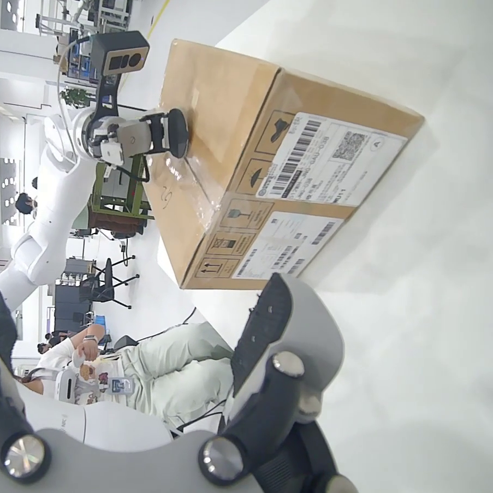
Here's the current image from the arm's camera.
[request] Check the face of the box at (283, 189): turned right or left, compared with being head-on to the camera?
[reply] right
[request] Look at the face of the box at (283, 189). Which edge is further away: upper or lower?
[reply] the lower edge
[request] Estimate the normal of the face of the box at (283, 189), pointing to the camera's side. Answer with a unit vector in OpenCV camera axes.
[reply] x=0.36, y=0.64, z=-0.68
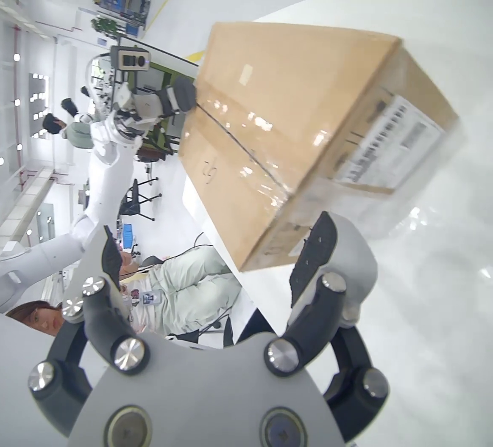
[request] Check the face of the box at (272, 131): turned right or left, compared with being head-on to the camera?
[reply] left
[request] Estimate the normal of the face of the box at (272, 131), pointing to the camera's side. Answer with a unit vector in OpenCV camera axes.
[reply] x=-0.78, y=0.01, z=-0.63
